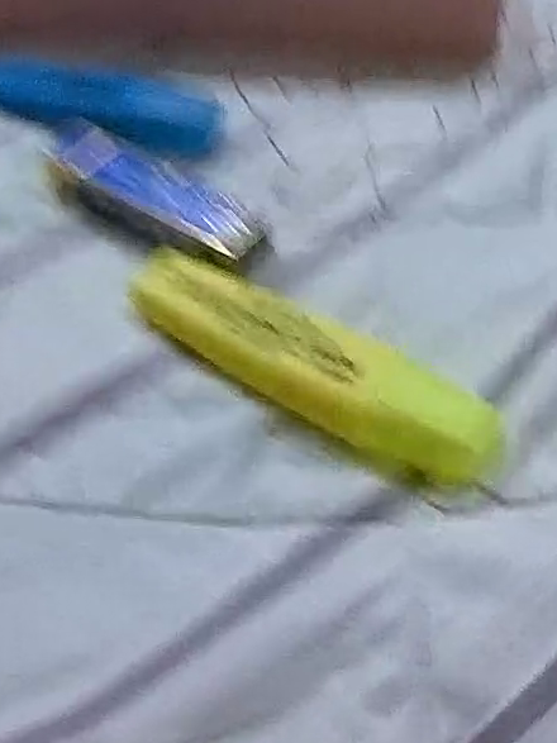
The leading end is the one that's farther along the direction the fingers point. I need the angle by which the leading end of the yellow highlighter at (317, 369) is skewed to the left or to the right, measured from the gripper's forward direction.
53° to the left
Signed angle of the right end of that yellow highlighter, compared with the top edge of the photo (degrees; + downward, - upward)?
29
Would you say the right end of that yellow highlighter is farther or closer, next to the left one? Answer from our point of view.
closer
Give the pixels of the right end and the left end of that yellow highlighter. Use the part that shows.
(496, 464) and (142, 266)
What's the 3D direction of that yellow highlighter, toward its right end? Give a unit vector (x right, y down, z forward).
(0.78, 0.47, -0.41)
